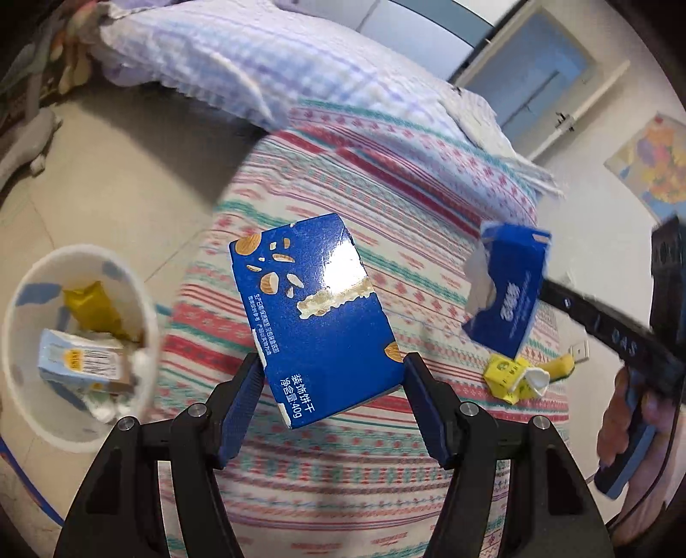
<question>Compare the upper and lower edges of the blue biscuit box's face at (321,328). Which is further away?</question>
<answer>The upper edge</answer>
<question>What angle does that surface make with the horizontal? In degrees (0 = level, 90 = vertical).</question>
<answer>18°</answer>
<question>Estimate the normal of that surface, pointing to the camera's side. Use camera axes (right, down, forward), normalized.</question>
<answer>(0.17, -0.38, -0.91)</answer>
